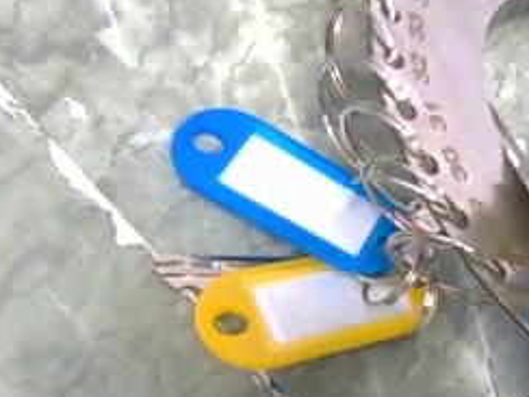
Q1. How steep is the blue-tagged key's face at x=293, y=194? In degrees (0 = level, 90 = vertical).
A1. 9°.

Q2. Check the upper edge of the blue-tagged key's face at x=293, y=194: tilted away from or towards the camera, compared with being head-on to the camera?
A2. Away.

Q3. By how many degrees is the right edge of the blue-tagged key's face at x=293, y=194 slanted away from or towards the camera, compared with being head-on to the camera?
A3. Away by 10°.

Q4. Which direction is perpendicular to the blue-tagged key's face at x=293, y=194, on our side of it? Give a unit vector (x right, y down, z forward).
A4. x=0.13, y=-0.33, z=-0.94

